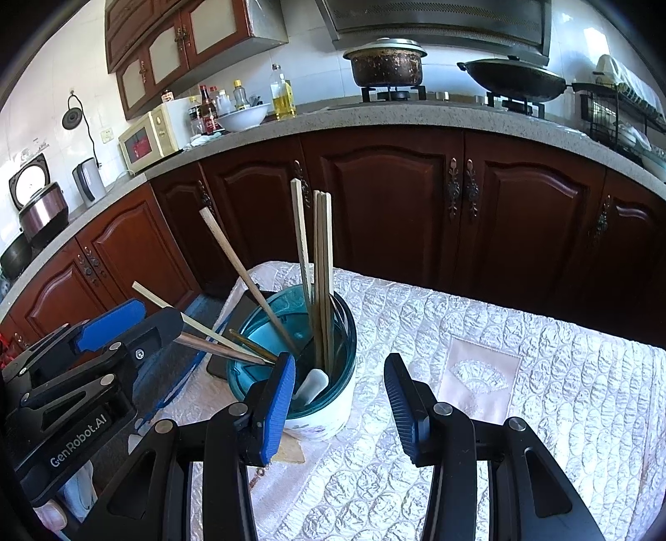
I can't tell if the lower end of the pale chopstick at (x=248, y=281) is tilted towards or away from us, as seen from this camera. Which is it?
away

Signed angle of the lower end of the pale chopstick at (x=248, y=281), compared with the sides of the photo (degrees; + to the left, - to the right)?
-33

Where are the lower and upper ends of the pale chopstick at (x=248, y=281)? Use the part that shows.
(x=298, y=353) and (x=203, y=207)

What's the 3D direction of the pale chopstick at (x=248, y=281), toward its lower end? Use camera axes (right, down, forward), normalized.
[0.38, 0.81, 0.45]

